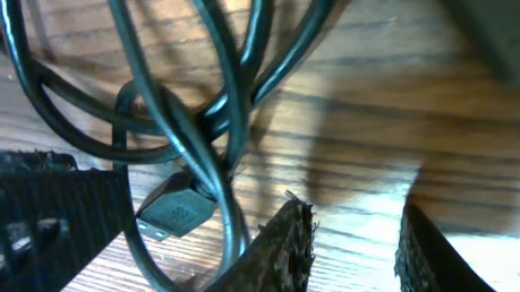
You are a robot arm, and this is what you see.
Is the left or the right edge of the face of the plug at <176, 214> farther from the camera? left
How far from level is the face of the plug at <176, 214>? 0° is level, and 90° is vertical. 25°
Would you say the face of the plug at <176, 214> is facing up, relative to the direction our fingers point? no
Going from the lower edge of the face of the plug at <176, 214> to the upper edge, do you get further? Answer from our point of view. no
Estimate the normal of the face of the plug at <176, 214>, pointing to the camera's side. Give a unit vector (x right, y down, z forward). x=-0.12, y=0.68, z=-0.72
